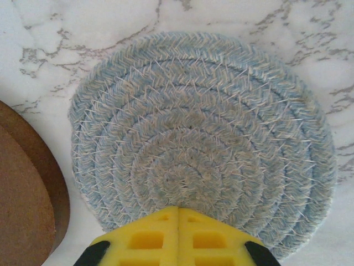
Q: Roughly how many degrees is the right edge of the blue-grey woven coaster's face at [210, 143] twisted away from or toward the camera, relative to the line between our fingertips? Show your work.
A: Normal (right, down, forward): [-0.16, 0.31, -0.94]
Line between the fingertips: [1.00, 0.00, -0.01]
Result: 9 degrees toward
